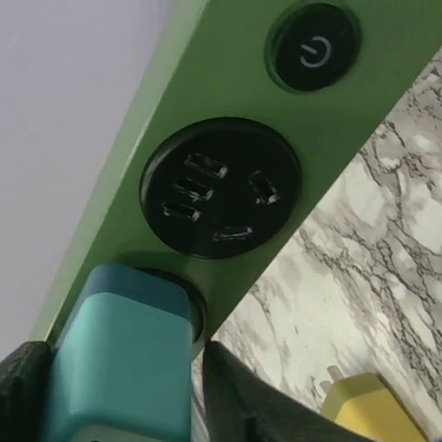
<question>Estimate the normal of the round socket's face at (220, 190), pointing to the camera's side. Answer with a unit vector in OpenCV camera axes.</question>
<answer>(0.06, 0.53, -0.85)</answer>
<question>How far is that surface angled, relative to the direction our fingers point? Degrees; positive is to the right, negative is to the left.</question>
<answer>-3</answer>
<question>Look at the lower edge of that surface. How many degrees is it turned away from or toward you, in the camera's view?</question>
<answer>29° away</answer>
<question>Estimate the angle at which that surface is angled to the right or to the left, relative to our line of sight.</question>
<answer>4° right</answer>
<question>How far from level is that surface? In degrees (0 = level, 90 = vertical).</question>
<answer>71°</answer>
